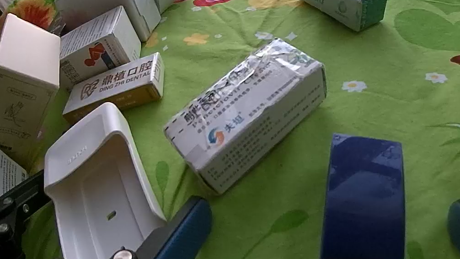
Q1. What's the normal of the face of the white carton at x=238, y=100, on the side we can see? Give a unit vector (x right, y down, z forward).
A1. x=-0.30, y=-0.55, z=-0.78

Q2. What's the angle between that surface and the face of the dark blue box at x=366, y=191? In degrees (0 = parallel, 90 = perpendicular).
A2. 4°

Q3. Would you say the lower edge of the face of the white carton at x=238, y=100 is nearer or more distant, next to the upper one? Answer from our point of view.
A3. Nearer

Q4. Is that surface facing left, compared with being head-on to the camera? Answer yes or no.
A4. Yes

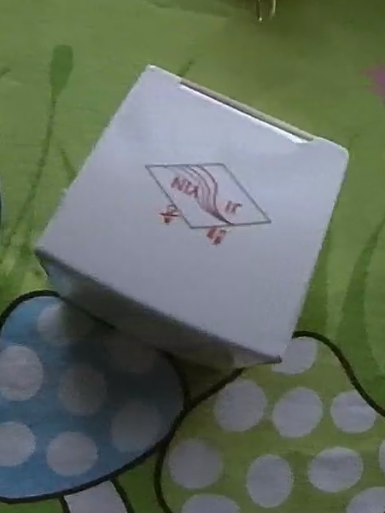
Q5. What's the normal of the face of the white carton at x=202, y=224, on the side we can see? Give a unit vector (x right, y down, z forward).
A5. x=0.11, y=-0.20, z=-0.97

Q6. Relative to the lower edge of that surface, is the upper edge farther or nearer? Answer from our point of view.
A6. Farther

